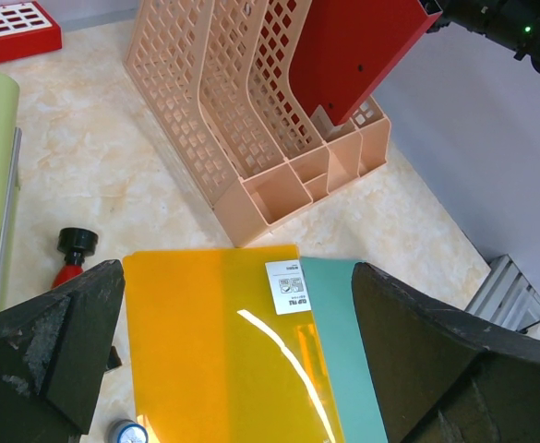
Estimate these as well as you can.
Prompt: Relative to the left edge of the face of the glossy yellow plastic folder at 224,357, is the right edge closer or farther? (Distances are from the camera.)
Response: farther

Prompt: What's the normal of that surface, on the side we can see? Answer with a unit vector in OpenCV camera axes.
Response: (0.45, -0.38, -0.81)

